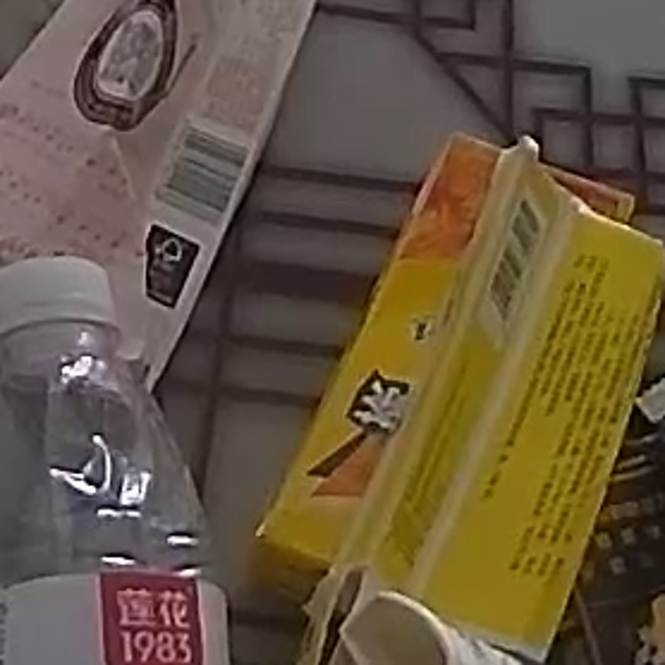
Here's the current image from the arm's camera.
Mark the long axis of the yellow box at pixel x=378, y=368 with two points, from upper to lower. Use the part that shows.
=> x=474, y=137 and x=274, y=594
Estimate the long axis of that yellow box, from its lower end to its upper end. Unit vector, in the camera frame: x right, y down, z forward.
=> x=0.35, y=-0.81, z=0.47
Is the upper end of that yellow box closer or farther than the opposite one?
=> Farther.
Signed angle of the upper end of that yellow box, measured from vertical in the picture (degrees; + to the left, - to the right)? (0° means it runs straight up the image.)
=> -24
